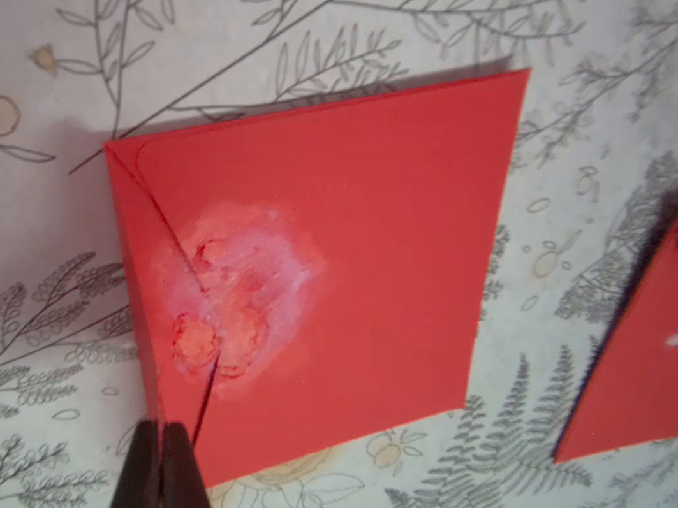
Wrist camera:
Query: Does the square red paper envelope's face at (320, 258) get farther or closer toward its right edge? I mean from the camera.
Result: Farther
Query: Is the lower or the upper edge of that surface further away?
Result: Lower
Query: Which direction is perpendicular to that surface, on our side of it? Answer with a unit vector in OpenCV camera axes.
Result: [0.55, 0.42, -0.72]
